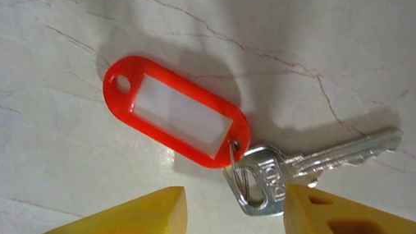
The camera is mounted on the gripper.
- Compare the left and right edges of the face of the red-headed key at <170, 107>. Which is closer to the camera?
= The right edge
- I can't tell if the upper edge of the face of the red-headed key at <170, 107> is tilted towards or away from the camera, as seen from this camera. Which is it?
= Towards the camera
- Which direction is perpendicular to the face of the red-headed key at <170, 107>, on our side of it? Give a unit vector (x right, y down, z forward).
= x=-0.20, y=0.37, z=-0.91
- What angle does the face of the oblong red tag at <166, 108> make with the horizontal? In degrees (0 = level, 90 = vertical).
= 1°
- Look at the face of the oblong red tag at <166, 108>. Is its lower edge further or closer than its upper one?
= Further
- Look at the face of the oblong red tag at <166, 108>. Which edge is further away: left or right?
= The left edge
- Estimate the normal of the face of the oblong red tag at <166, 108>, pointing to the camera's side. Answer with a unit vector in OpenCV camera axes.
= x=-0.20, y=0.37, z=-0.91
